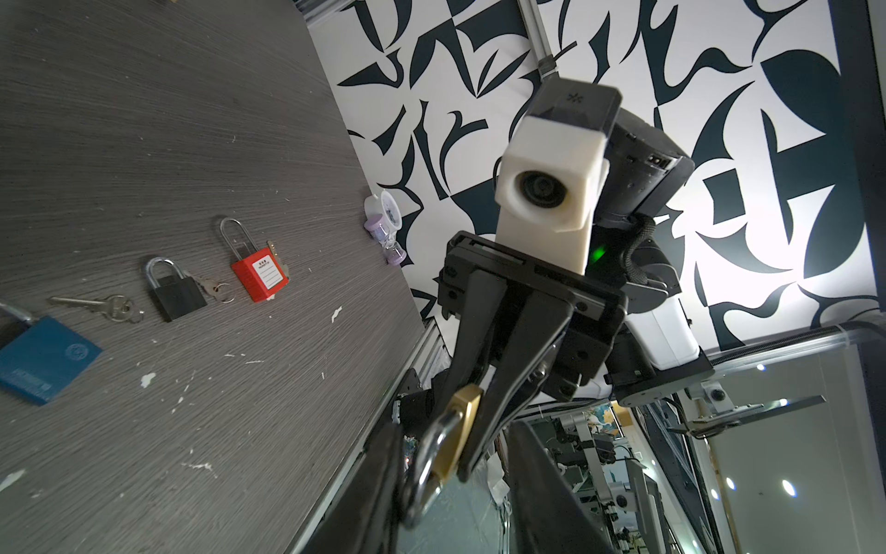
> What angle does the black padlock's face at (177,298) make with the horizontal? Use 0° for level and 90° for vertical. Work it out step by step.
Normal (right, down, forward): x=0.89, y=-0.32, z=-0.33
Up: x=0.91, y=-0.31, z=-0.29
Result: 2°
